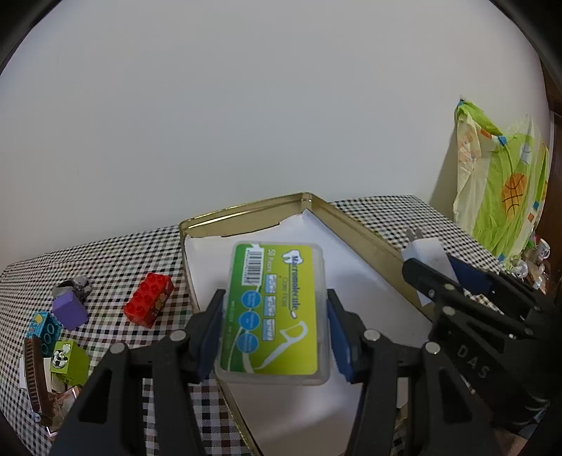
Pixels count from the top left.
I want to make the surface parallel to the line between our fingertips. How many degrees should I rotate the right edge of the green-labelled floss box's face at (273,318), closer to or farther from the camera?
Turn it 2° farther from the camera
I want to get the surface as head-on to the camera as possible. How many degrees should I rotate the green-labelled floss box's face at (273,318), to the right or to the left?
Turn it 2° to the right
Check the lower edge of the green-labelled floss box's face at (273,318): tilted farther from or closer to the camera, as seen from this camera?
Closer to the camera
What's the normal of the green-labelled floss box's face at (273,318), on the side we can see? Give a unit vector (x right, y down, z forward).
(-0.01, -0.64, -0.77)
